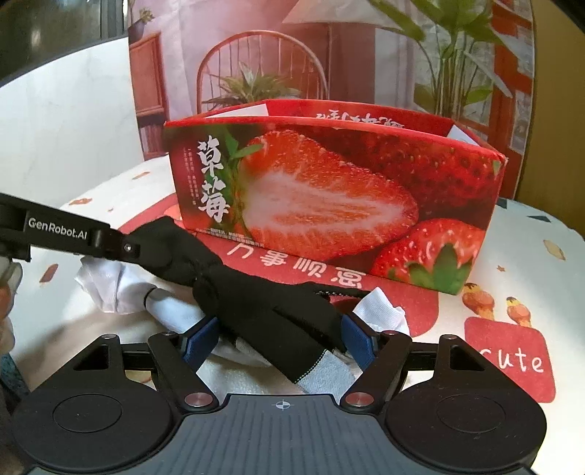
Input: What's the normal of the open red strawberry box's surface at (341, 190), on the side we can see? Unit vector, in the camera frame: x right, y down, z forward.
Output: x=-0.39, y=0.50, z=-0.77
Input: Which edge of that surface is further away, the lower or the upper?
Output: the lower edge
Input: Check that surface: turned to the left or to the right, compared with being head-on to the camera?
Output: to the left
